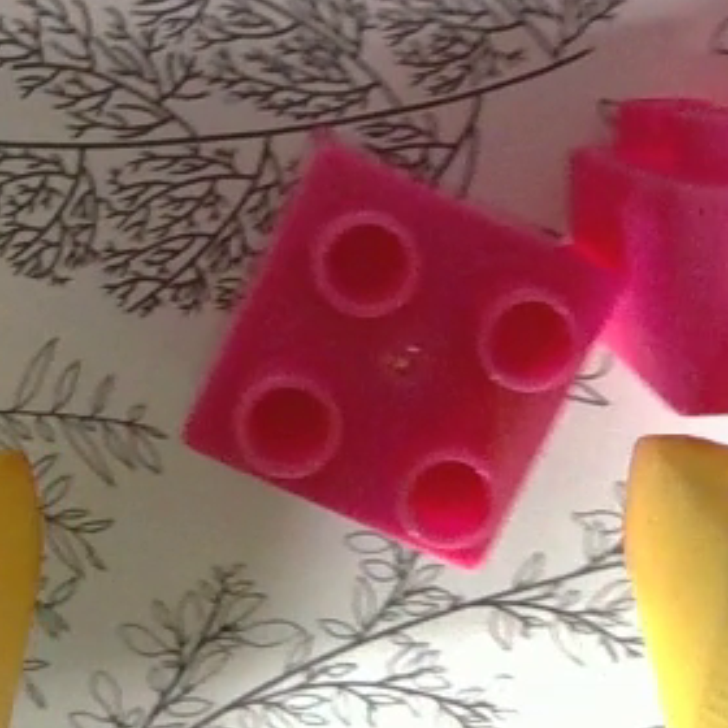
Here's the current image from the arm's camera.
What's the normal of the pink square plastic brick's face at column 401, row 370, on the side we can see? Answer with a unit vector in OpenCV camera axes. (0.08, 0.26, -0.96)
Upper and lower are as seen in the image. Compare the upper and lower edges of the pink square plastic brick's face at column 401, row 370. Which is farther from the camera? The lower edge.
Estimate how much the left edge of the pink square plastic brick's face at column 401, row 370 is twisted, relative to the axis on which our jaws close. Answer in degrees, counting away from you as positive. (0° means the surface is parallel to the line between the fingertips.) -3
